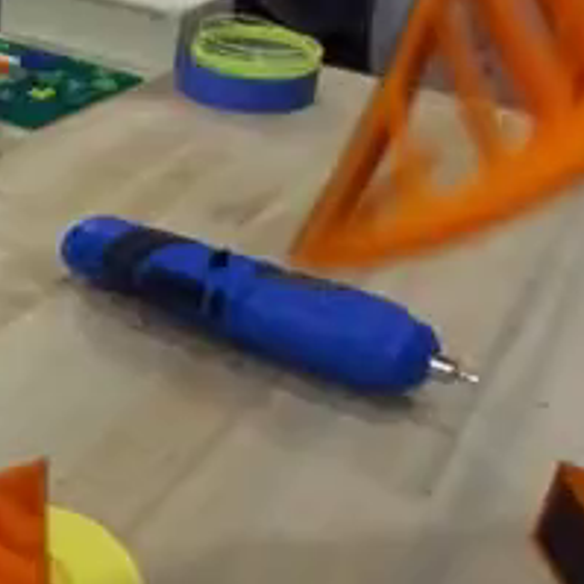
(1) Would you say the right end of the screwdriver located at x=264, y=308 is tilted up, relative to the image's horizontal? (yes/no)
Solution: no
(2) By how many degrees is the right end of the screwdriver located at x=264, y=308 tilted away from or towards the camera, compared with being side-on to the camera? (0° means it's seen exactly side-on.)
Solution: towards by 22 degrees
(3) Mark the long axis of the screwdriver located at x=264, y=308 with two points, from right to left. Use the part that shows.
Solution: x=475, y=386 and x=65, y=235
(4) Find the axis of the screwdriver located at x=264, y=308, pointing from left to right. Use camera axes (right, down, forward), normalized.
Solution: (0.88, 0.33, -0.35)
